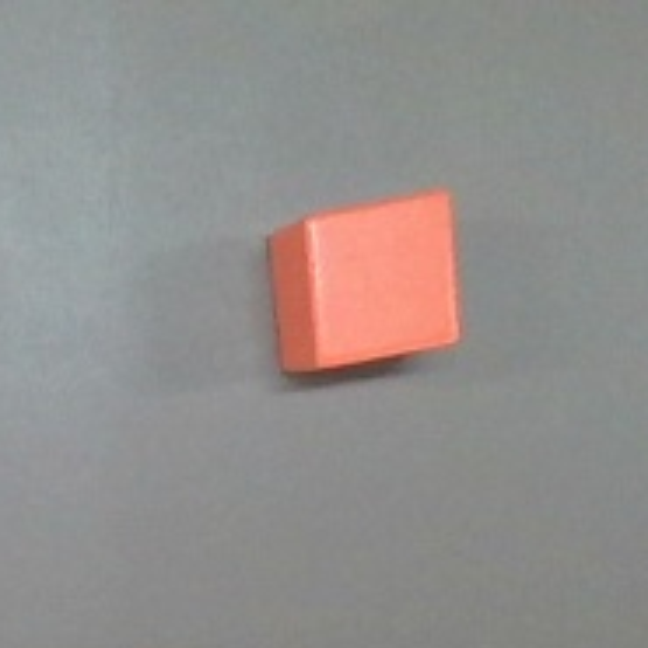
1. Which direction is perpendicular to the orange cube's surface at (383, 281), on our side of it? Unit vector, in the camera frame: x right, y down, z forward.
[0.26, -0.01, -0.97]
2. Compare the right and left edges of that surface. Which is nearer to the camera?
The left edge.
